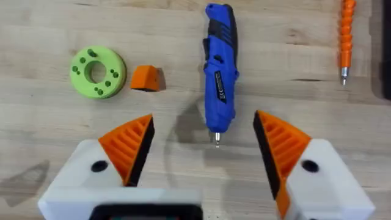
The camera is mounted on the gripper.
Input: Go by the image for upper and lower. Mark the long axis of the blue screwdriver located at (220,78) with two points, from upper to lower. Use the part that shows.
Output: (222,3) and (218,147)
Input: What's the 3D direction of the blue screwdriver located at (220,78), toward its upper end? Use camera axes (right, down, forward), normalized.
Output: (0.03, -1.00, 0.02)
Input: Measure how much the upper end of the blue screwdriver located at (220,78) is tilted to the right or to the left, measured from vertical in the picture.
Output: Right by 2°
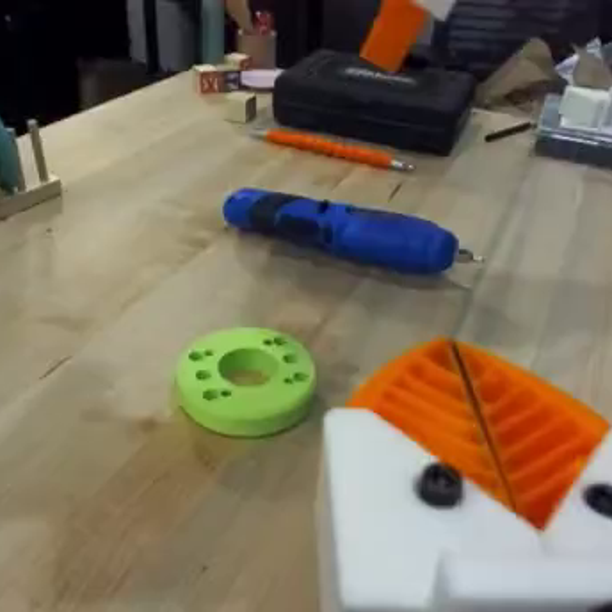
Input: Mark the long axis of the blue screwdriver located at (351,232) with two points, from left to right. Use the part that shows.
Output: (224,204) and (480,261)
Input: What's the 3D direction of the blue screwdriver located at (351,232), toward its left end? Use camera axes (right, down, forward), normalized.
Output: (-0.92, -0.25, 0.31)
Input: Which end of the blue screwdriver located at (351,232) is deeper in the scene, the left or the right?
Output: Left
